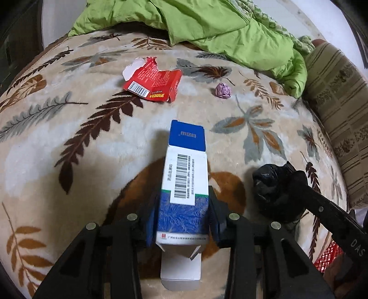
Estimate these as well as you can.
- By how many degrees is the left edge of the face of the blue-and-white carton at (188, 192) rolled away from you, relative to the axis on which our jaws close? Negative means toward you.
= -12
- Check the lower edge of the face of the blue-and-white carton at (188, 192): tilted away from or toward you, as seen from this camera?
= toward
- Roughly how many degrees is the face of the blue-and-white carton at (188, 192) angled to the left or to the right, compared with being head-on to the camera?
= right by 15°
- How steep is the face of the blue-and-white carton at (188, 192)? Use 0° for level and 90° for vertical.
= 5°
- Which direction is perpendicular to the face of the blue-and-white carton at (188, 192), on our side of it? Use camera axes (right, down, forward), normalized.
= [0.22, -0.59, -0.77]
